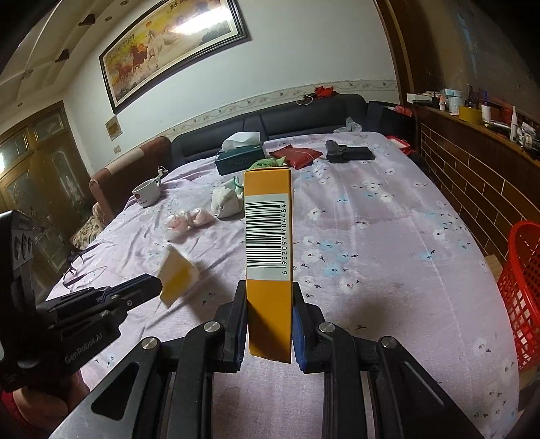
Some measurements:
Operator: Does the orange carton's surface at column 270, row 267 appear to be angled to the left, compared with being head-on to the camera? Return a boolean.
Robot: True
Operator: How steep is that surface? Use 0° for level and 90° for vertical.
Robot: 50 deg
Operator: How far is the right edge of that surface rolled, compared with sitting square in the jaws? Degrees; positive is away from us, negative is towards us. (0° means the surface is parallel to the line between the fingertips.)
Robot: -14
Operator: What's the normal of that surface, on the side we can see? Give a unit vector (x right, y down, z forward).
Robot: (-0.22, -0.08, -0.97)
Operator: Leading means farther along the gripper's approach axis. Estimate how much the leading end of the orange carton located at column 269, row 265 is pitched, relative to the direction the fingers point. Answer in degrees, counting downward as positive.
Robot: -74
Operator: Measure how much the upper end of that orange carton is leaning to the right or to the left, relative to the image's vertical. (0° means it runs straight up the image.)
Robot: 0 deg
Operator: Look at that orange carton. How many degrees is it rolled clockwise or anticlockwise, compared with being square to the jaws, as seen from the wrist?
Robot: 0 deg
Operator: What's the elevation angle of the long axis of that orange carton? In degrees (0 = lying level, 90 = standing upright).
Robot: 49 deg
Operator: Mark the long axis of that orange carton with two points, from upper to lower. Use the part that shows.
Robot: column 268, row 167 and column 268, row 363
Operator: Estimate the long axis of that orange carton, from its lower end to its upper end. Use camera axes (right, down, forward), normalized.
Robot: (0.00, -1.00, 0.08)
